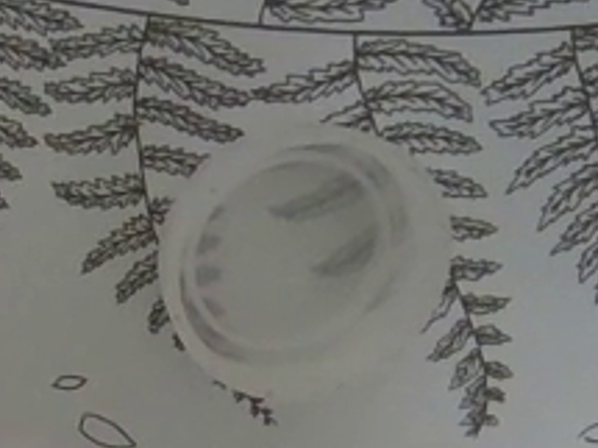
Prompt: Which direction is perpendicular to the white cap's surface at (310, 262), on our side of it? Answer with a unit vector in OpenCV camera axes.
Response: x=0.28, y=0.22, z=-0.94

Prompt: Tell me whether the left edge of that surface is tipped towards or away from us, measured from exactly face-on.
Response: towards

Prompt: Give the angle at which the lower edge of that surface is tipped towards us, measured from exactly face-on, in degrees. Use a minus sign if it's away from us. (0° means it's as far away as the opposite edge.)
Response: -15

